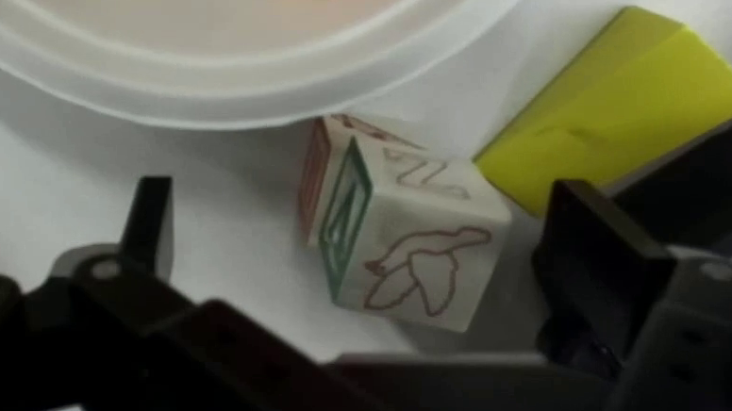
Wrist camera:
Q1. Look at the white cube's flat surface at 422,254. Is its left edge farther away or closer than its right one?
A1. closer

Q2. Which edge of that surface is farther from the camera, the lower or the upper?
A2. lower

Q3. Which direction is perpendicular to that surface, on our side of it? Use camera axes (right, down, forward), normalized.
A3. [0.15, 0.46, -0.88]

